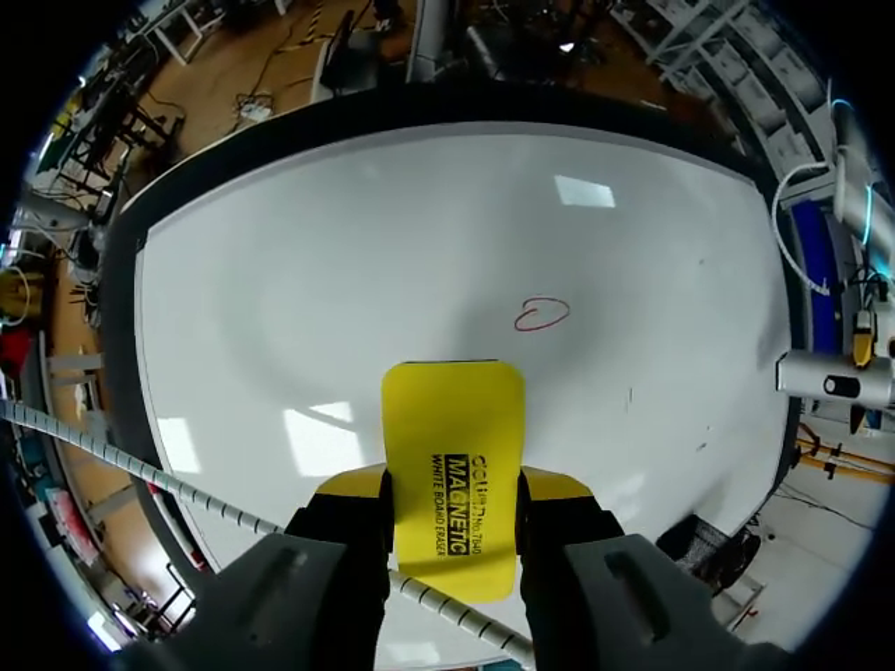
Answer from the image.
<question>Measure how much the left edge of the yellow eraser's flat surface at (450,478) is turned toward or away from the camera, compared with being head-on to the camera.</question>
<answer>toward the camera by 2°</answer>
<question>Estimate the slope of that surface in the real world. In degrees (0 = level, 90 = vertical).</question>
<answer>9°</answer>
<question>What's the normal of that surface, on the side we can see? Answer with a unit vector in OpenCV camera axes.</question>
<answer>x=0.02, y=-0.16, z=-0.99</answer>
